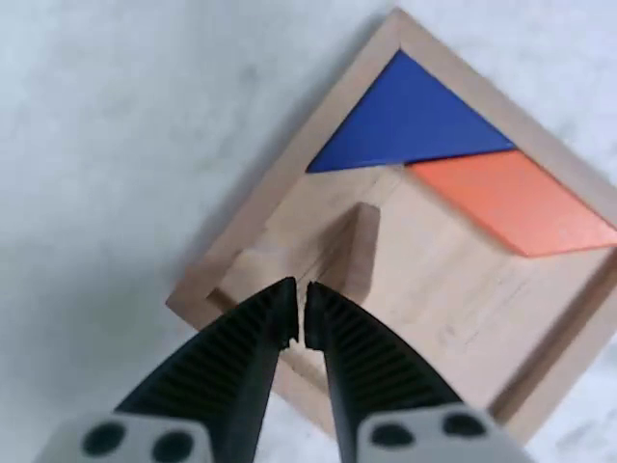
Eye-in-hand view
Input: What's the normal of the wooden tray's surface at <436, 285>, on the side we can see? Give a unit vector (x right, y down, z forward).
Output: (0.05, 0.05, -1.00)
